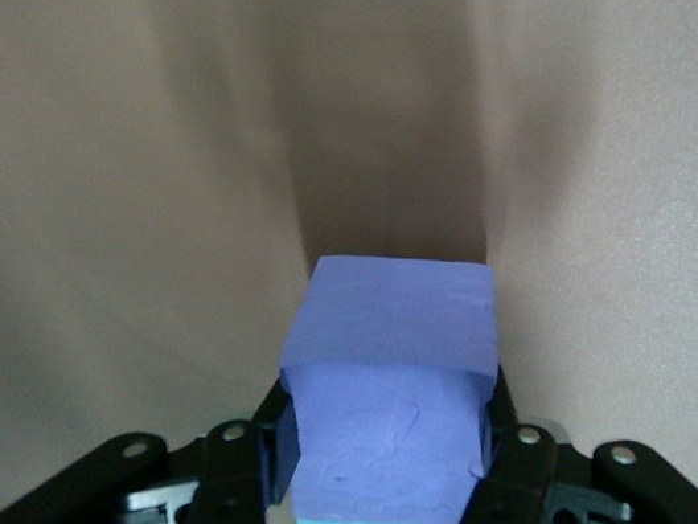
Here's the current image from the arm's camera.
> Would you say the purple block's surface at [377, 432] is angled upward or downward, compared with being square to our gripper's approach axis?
down
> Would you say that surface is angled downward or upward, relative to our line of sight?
down
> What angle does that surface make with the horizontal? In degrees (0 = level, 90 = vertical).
13 degrees
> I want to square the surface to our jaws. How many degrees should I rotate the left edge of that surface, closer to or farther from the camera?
turn it closer to the camera by 2 degrees
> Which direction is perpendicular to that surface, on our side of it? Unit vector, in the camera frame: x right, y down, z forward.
x=-0.16, y=0.42, z=-0.89
